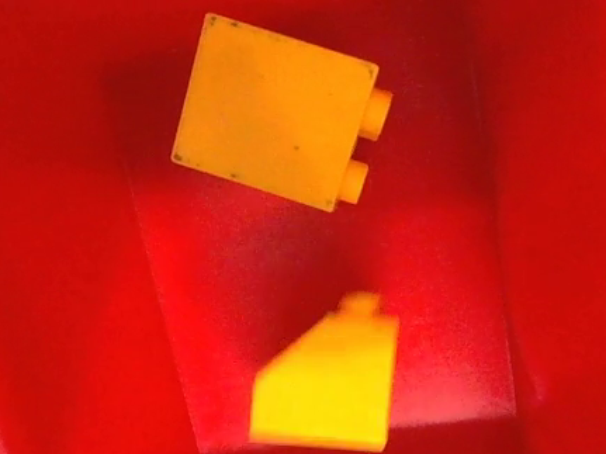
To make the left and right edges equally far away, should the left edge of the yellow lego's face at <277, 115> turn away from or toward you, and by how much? Turn it toward me by 7 degrees
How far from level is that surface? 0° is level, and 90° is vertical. 2 degrees
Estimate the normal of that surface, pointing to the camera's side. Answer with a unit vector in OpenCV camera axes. x=-0.08, y=0.08, z=-0.99
